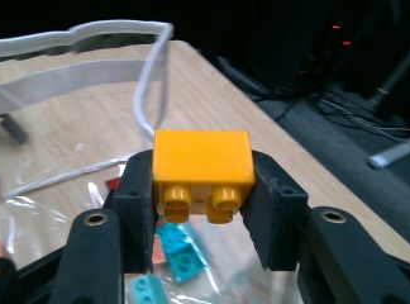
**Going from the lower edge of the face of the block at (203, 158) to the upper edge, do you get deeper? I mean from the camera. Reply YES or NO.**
YES

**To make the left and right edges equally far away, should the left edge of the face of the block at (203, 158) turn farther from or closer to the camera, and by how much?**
turn it 7 degrees farther from the camera

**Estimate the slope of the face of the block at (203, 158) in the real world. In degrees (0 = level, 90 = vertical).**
13 degrees

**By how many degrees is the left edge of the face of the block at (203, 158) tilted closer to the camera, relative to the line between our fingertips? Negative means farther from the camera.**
1

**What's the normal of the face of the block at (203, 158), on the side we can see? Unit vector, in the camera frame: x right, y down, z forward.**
[0.12, -0.54, -0.83]

